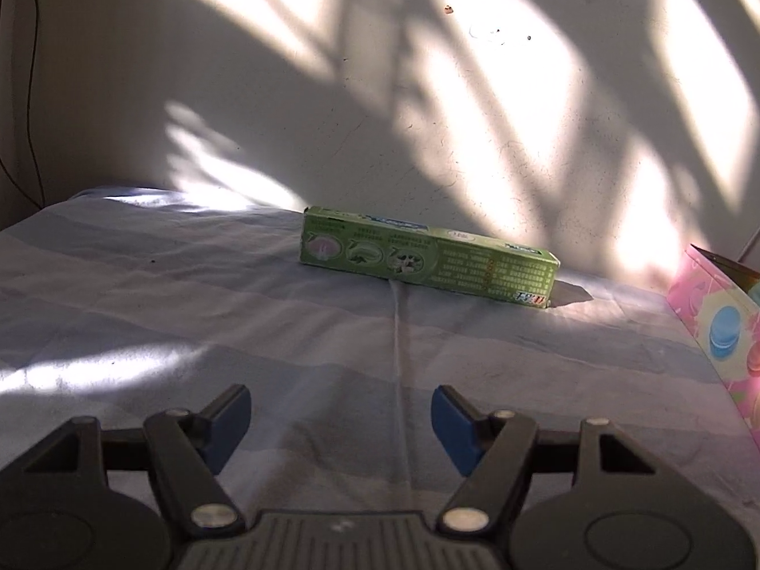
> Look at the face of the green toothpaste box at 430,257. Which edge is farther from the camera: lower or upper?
Lower.
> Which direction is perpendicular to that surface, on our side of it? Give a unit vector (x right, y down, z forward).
[-0.02, 0.30, -0.95]
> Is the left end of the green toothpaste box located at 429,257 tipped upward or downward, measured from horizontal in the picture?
Up.
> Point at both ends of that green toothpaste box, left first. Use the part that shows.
302,230 and 555,286
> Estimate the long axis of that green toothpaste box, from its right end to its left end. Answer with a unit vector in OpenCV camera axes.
[-0.98, -0.20, -0.04]
